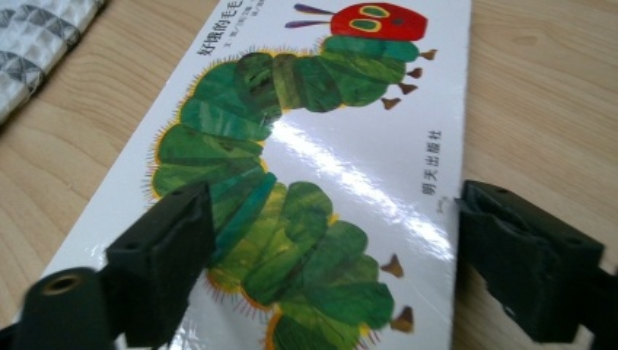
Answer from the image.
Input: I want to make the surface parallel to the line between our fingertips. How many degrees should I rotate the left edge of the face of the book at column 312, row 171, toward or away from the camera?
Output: Turn it 9 deg toward the camera
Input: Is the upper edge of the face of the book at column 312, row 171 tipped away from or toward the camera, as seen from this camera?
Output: Away
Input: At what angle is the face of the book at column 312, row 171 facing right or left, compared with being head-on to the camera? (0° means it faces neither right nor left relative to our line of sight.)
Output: 9 deg left
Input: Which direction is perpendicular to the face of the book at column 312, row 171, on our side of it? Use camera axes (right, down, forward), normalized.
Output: x=-0.14, y=-0.49, z=-0.86
